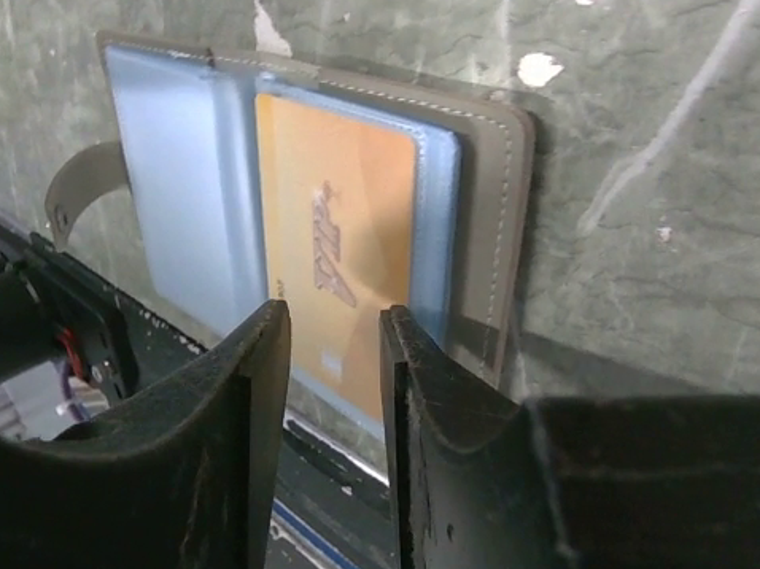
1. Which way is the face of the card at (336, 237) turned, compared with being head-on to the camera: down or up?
Down.
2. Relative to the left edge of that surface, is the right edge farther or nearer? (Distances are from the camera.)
Nearer.
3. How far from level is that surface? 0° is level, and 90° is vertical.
2 degrees.
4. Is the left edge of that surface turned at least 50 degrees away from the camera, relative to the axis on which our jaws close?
No.
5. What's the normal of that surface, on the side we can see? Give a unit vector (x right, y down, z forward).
(-0.64, 0.40, -0.66)
